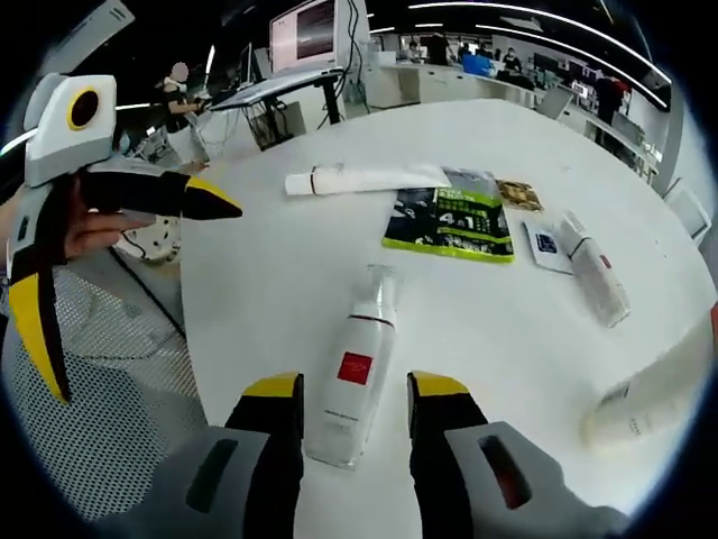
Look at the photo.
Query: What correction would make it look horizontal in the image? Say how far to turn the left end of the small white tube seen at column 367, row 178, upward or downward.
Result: turn it 3 degrees upward
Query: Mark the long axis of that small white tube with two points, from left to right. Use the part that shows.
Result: column 285, row 187 and column 450, row 178
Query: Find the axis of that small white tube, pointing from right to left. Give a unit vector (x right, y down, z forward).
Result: (-1.00, 0.07, 0.01)
